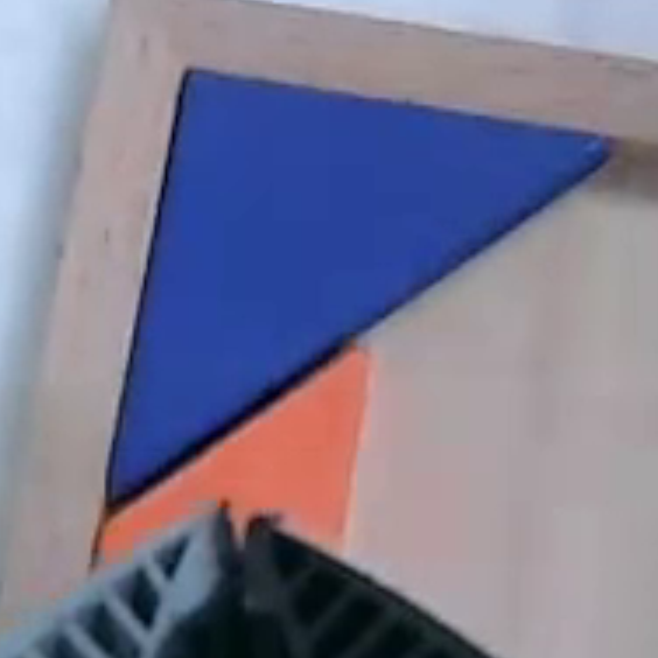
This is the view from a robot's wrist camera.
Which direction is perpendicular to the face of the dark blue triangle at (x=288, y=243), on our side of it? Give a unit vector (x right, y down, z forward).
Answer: [-0.05, -0.17, -0.98]
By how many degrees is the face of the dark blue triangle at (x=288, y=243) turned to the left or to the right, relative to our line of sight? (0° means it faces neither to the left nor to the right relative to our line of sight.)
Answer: left by 4°
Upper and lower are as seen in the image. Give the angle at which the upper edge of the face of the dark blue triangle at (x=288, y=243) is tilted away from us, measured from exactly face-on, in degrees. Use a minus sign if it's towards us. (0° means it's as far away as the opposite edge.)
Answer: 13
